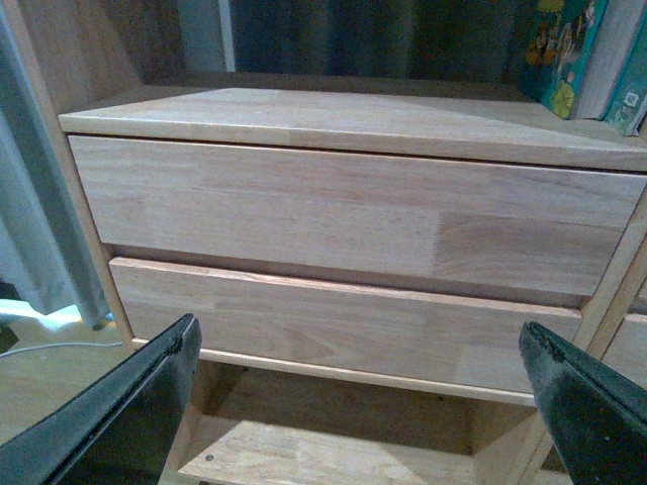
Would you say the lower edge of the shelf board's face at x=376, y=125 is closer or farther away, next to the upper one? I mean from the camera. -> Closer.
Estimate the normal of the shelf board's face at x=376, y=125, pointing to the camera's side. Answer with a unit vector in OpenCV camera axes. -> x=0.01, y=-0.85, z=-0.53
